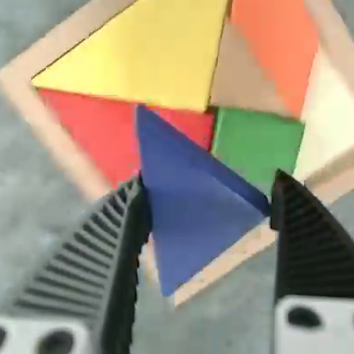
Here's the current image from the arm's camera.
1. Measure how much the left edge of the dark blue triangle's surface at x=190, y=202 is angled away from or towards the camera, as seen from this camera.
11 degrees away
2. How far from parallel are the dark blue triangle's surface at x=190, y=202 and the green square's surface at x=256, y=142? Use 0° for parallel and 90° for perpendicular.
16 degrees
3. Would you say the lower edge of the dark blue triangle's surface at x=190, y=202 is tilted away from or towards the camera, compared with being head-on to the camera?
away
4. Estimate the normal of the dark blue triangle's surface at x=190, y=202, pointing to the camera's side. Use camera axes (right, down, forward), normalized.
[-0.19, 0.49, -0.85]
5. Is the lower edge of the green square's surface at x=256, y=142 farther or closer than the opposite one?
farther
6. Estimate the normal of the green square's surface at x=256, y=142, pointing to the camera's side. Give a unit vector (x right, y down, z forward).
[-0.03, 0.29, -0.96]
